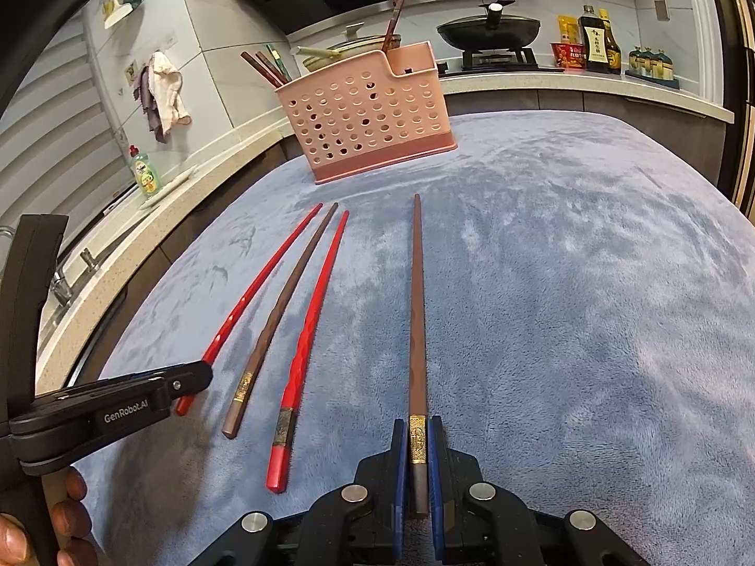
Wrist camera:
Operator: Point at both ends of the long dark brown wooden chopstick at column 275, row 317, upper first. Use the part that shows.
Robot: column 337, row 203 and column 227, row 437
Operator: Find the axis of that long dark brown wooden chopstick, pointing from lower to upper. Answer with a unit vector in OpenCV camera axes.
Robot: [0.16, -0.64, 0.75]
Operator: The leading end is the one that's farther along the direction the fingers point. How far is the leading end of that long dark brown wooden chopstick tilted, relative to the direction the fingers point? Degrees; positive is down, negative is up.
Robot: -37
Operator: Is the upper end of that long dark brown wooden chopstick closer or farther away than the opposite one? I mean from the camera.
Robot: farther away
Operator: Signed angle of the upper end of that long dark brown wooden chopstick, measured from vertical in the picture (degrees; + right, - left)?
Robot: 25
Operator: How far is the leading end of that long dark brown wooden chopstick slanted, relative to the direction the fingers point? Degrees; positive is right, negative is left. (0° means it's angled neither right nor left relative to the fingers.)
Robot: 5
